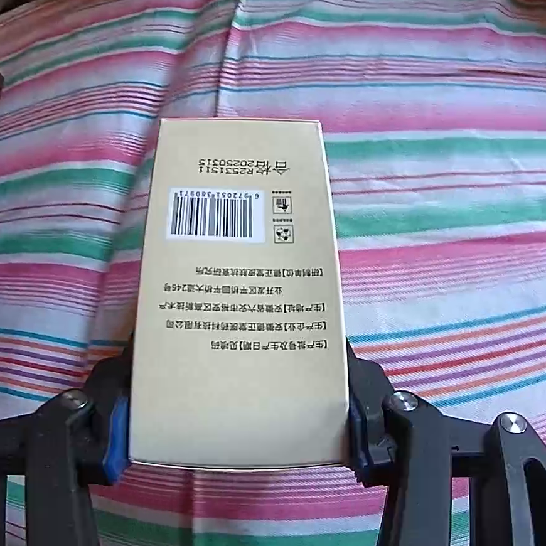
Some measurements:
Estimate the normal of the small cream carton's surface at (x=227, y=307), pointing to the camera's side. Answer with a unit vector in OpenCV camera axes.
(0.09, -0.35, -0.93)
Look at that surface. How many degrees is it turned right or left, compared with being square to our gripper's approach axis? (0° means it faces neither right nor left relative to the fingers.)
0 degrees
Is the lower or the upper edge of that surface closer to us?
lower
